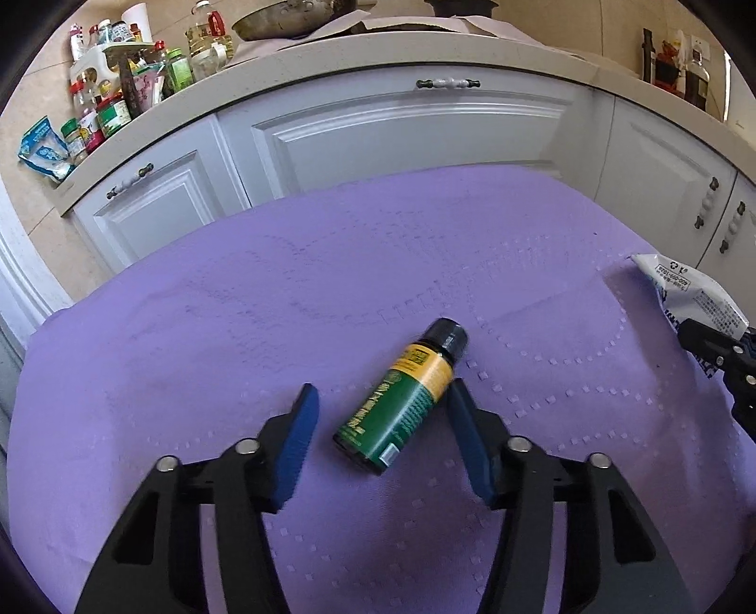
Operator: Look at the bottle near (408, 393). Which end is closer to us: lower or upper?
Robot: The lower end.
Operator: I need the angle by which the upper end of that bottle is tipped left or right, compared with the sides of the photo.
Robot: 37° right.
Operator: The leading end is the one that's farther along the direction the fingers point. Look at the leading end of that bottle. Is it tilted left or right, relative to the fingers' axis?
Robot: Right.
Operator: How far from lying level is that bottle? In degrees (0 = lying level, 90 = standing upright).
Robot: 3°.
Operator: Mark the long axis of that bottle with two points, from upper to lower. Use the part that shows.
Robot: (457, 323) and (355, 461)
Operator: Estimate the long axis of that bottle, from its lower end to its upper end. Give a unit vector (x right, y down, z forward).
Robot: (0.60, -0.62, 0.51)
